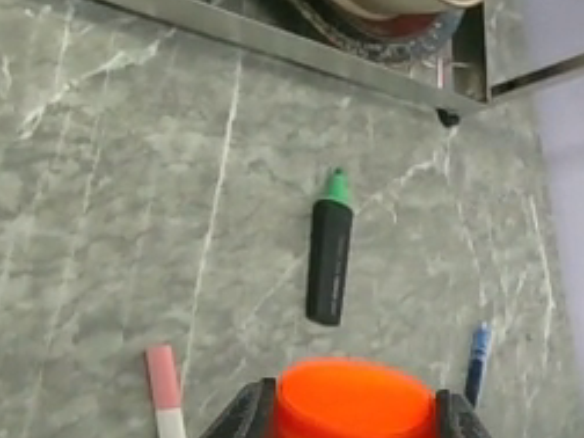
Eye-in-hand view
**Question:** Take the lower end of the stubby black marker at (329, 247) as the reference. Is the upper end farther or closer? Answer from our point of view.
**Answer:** farther

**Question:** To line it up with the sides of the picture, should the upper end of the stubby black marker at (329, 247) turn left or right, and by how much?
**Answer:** turn it 6° left

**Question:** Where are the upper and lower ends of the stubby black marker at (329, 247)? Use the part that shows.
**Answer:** (337, 169) and (321, 325)

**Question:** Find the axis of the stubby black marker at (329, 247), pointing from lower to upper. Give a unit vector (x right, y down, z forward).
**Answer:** (0.11, -0.93, 0.35)

